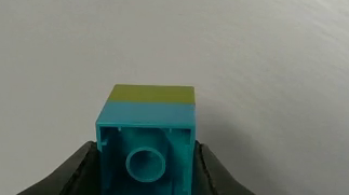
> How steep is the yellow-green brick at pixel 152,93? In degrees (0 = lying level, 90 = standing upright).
24°
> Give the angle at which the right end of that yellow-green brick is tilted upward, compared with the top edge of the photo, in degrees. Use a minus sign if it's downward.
-2
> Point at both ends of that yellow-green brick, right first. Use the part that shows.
195,95 and 108,92
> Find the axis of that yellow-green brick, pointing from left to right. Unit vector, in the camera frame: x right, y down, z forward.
x=1.00, y=0.03, z=0.04
